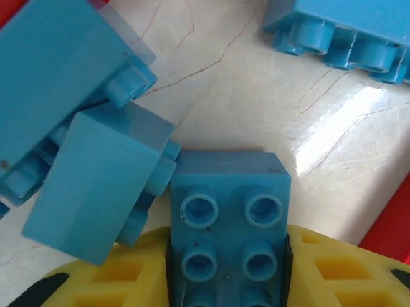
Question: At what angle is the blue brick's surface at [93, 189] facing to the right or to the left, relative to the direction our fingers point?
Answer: to the right by 6 deg

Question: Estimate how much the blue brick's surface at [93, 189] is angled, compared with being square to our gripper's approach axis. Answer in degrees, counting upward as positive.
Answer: 12

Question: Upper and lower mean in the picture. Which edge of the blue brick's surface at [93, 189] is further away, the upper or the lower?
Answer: the lower edge

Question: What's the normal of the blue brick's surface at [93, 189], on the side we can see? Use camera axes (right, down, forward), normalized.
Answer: x=0.03, y=0.30, z=-0.95

